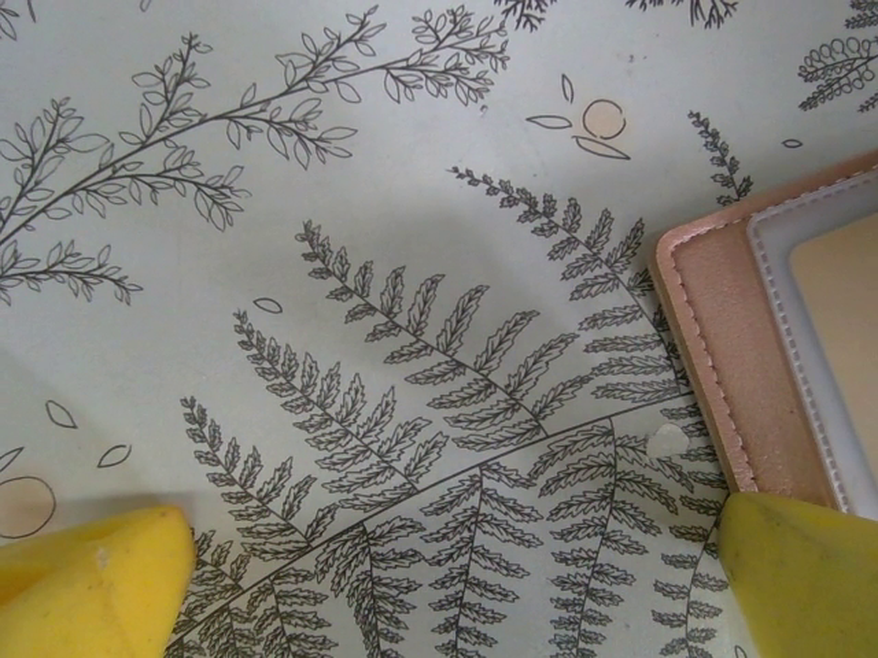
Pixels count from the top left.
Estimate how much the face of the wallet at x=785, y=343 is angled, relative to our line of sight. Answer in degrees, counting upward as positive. 0
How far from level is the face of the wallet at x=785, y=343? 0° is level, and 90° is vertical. 3 degrees
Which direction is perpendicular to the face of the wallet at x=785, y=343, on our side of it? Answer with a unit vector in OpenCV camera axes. x=-0.07, y=-0.03, z=-1.00
